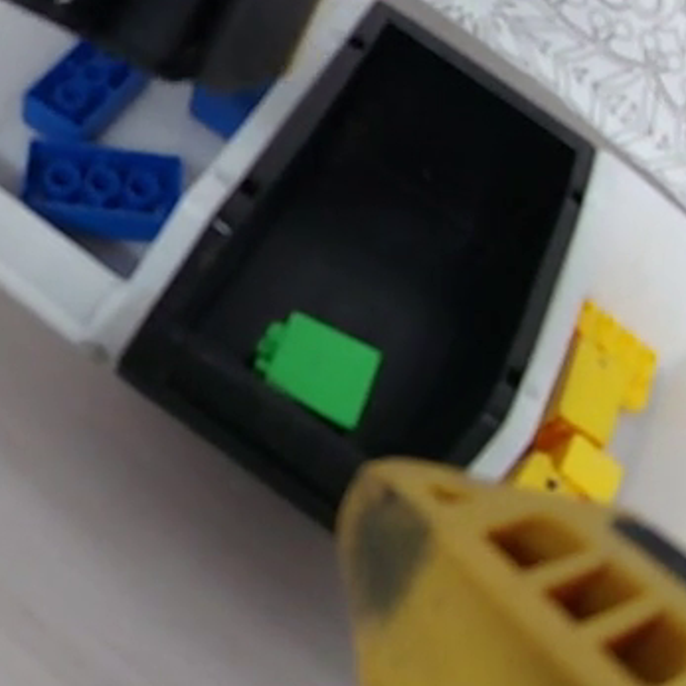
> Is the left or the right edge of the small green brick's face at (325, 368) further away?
the right edge
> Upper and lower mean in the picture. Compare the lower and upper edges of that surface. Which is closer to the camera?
the lower edge
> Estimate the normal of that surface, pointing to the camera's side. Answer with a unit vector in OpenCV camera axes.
(0.35, -0.37, -0.86)
